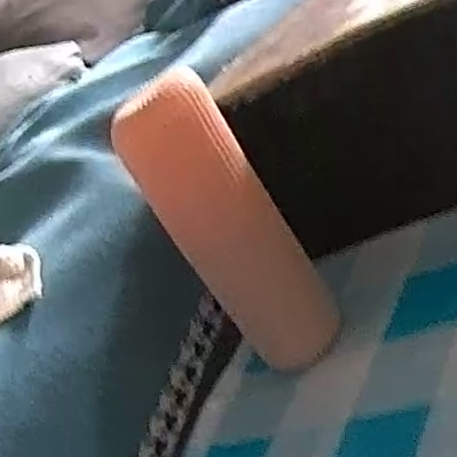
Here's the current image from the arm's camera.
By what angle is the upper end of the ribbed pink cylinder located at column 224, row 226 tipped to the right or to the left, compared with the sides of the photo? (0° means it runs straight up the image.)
To the left by 32 degrees.
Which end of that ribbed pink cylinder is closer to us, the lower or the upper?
The upper end.
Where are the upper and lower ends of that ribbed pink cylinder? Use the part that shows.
column 143, row 88 and column 315, row 360
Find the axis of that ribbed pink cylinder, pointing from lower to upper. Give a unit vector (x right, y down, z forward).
x=-0.55, y=-0.77, z=-0.33
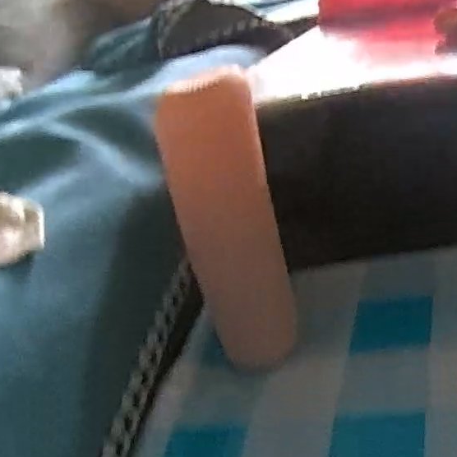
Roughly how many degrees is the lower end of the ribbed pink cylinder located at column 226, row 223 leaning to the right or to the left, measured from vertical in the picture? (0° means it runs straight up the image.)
To the right by 12 degrees.
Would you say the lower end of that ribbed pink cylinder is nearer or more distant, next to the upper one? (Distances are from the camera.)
More distant.
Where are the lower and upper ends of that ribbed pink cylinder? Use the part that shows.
column 265, row 368 and column 202, row 75
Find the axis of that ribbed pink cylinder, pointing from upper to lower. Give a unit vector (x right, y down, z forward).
x=0.25, y=0.88, z=0.40
